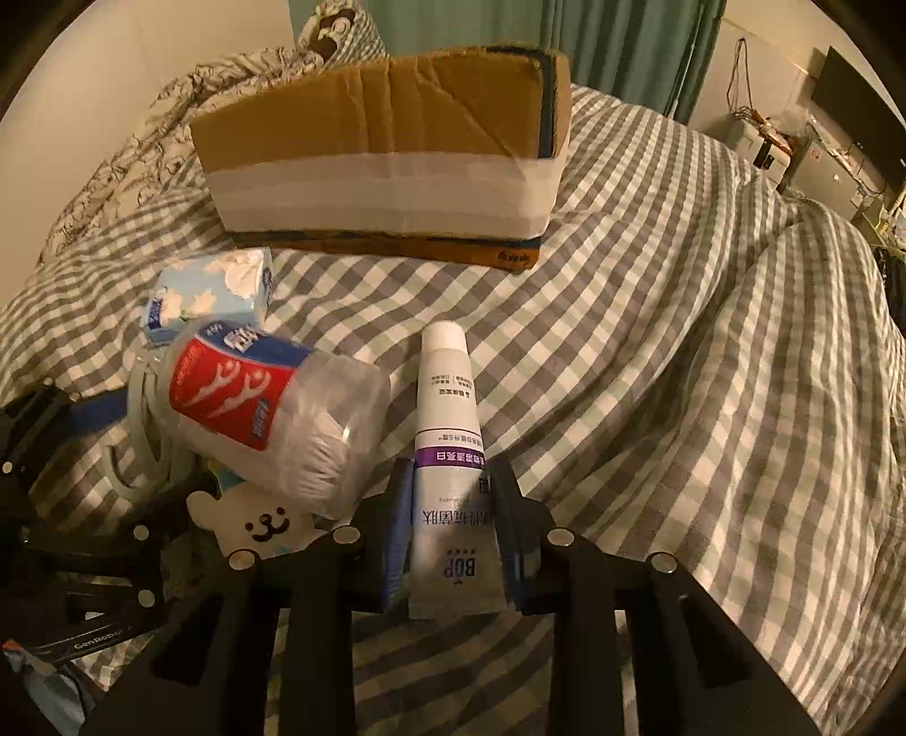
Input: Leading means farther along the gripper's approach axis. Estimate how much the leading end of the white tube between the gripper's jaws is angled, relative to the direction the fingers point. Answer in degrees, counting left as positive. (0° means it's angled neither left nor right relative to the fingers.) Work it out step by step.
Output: Ends: upper x=440, y=321; lower x=460, y=617
Axis, lower to upper (right, down, forward): (-0.06, -0.74, 0.66)
Fingers: (0.00, -0.22, 0.97)
Result: 5
